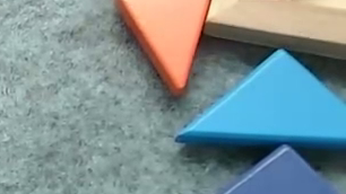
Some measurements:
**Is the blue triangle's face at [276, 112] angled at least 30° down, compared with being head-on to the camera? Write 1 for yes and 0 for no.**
0

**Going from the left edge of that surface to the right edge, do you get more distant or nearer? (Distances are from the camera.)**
More distant.

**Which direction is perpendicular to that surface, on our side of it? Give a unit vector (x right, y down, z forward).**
[0.09, -0.31, -0.95]

